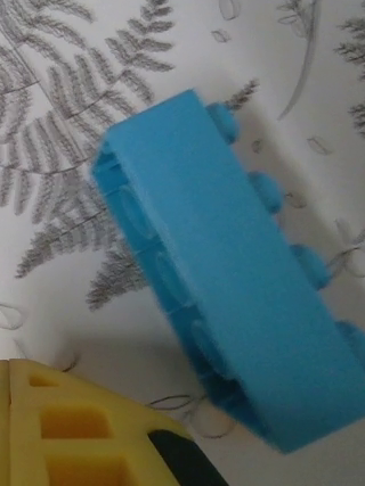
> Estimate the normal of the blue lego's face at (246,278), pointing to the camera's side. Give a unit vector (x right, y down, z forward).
(0.30, -0.10, -0.95)
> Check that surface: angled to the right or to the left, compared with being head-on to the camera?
right
